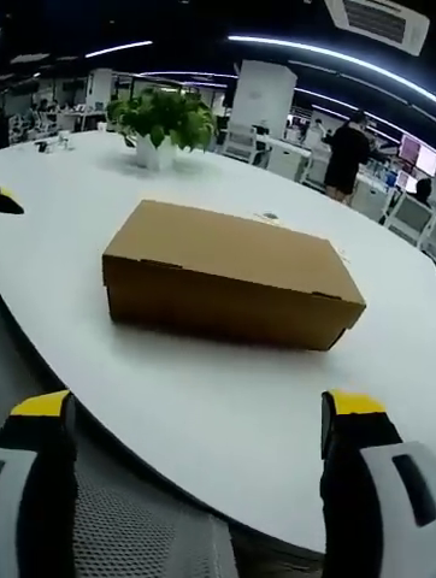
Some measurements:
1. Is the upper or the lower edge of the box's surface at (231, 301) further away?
The lower edge
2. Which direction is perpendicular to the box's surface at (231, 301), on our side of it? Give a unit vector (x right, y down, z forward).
(-0.03, 0.66, -0.75)
